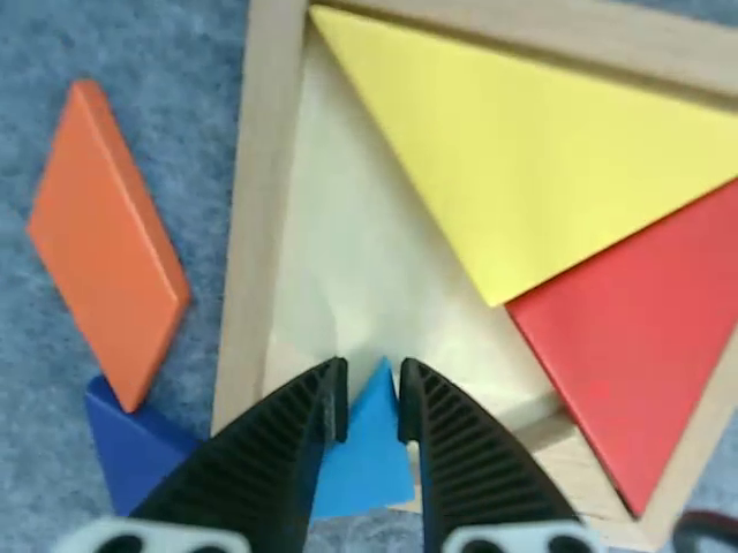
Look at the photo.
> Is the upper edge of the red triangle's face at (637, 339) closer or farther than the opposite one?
Closer.
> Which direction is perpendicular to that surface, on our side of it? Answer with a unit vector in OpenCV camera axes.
(-0.03, 0.34, -0.94)
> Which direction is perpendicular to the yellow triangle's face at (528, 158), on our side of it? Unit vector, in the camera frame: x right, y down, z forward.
(-0.05, 0.33, -0.94)
